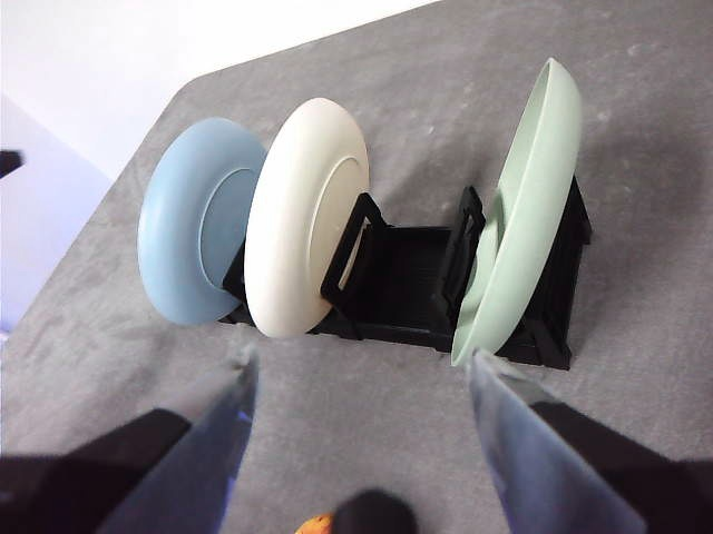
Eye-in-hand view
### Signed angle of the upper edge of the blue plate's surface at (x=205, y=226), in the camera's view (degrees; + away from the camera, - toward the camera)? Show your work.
Normal (right, down, forward): (0.85, 0.23, -0.47)
Result: -14

